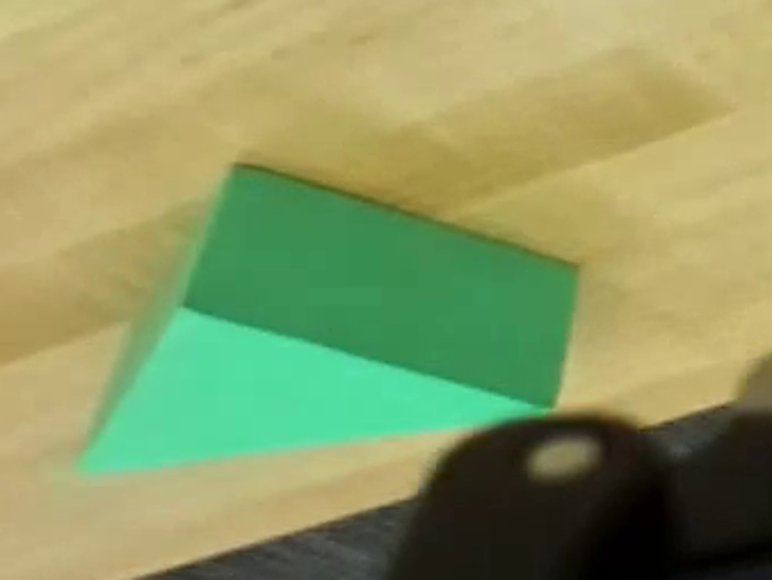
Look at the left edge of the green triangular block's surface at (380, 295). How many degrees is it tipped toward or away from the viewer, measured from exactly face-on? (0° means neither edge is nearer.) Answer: Toward by 19 degrees.
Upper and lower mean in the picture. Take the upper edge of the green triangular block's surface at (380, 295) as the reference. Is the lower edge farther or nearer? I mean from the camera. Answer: Nearer.
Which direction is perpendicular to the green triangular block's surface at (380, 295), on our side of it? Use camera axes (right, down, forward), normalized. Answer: [0.30, -0.39, -0.87]
